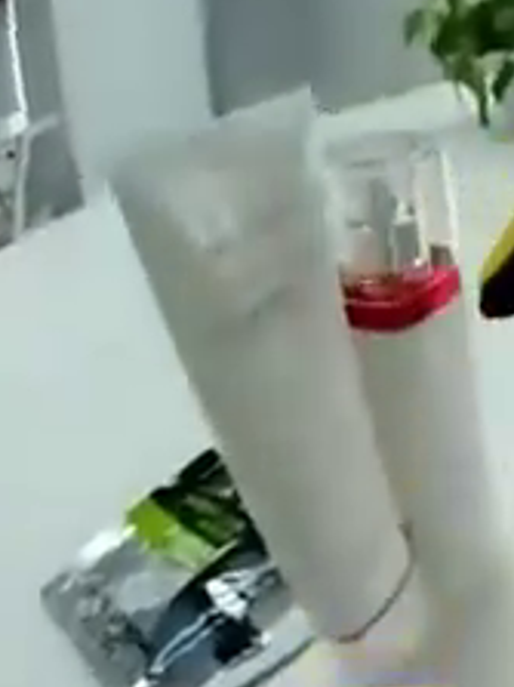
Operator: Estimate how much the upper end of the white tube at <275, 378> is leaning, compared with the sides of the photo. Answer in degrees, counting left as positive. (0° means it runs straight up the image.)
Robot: 18
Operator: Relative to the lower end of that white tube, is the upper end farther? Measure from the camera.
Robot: No
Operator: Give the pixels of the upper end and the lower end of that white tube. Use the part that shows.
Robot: <209, 113> and <375, 632>
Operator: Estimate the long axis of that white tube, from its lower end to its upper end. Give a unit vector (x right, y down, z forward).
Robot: x=-0.29, y=-0.88, z=-0.38
